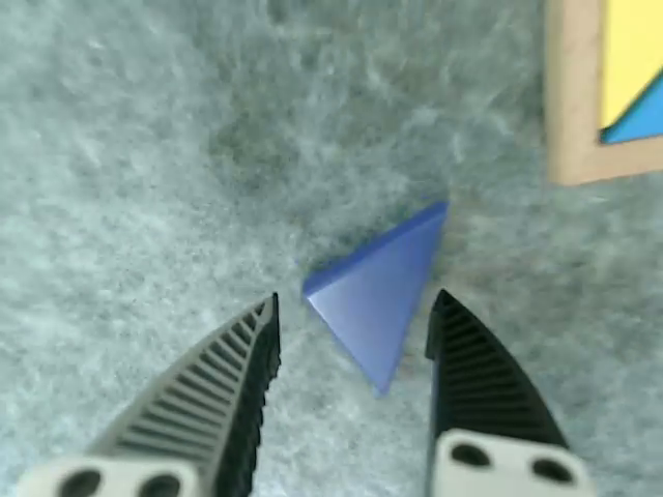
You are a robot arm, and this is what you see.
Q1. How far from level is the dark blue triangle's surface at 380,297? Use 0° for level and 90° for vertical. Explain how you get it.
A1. Normal (right, down, forward): [0.08, 0.41, -0.91]
Up: [0.04, 0.47, -0.88]
Result: 4°

